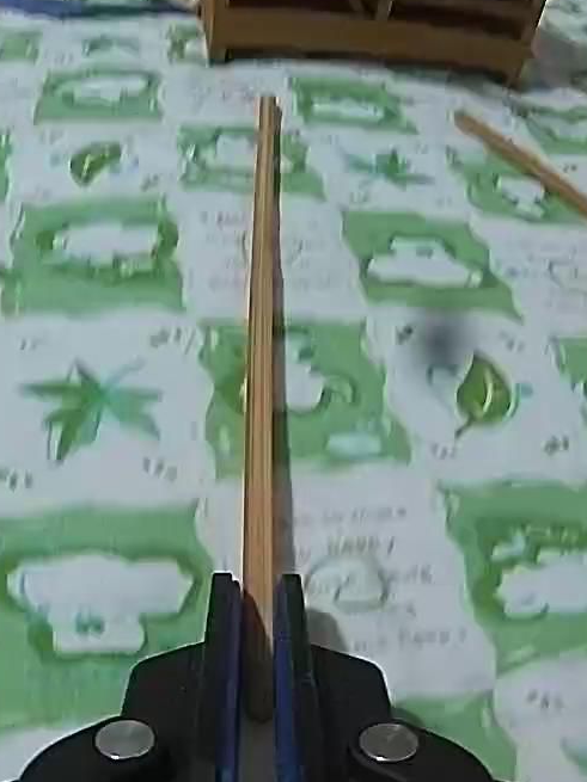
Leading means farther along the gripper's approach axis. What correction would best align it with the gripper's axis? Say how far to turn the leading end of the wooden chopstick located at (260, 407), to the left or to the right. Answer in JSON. {"turn": "left", "degrees": 2}
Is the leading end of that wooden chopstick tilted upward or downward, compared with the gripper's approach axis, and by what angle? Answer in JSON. {"direction": "up", "degrees": 35}
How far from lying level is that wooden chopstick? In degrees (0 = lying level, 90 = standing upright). 1 degree
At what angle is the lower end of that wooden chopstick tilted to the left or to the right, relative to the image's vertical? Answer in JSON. {"direction": "left", "degrees": 1}
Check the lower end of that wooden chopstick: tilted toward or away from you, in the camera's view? Toward
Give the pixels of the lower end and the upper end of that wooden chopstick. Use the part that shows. (253, 719) and (267, 96)
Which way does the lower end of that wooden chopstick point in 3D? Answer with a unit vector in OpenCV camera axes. x=0.01, y=0.74, z=-0.67
